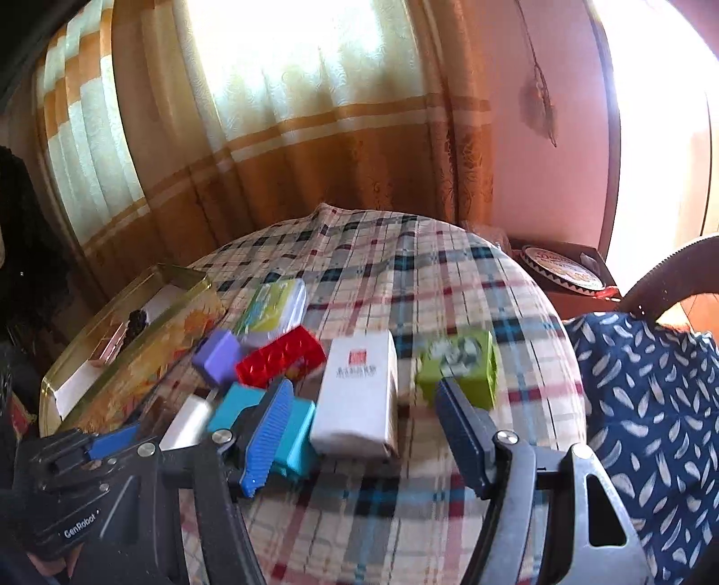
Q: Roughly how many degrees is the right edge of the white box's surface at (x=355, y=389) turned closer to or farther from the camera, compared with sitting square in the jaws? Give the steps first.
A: Normal (right, down, forward): x=-0.21, y=-0.80, z=-0.55
Line between the fingertips: x=1.00, y=0.00, z=-0.01
Result: 12 degrees closer.
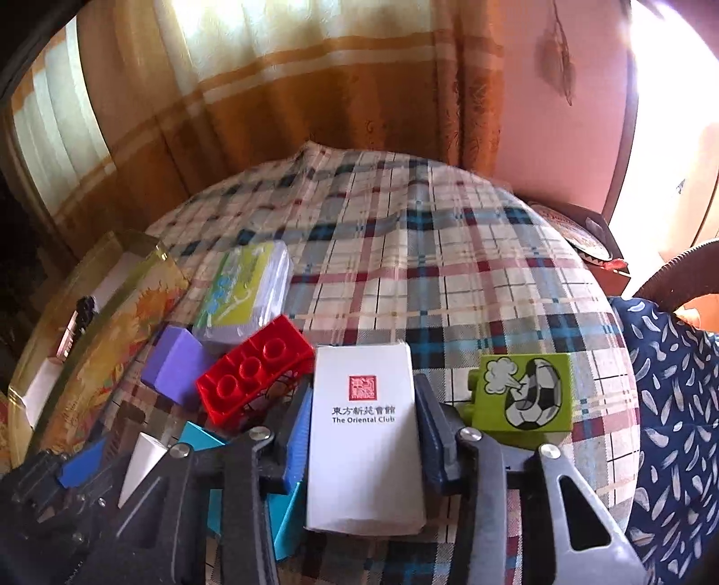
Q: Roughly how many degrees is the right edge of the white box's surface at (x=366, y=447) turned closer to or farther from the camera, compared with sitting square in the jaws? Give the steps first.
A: Normal (right, down, forward): x=-0.09, y=-0.69, z=-0.72
Line between the fingertips: x=1.00, y=0.00, z=-0.01
Result: 5 degrees closer.
